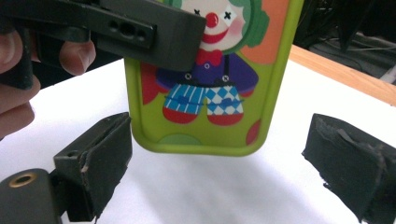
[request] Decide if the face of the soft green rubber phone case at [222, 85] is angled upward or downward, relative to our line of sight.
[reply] Down
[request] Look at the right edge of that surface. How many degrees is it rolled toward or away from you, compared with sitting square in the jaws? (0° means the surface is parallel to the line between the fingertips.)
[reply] 2 degrees toward
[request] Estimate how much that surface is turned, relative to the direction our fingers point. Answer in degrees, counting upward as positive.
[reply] -9
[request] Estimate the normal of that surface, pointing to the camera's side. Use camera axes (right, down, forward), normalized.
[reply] (-0.03, 0.46, -0.89)
